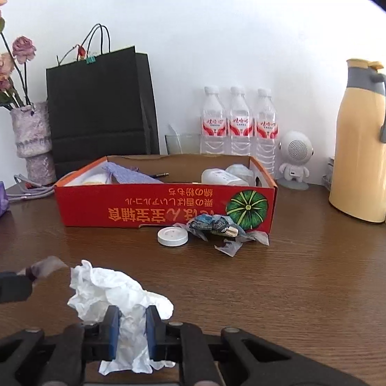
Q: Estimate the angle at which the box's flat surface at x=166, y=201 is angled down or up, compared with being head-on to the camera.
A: 24° down
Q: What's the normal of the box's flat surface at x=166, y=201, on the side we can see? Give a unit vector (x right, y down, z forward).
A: (-0.07, 0.36, -0.93)
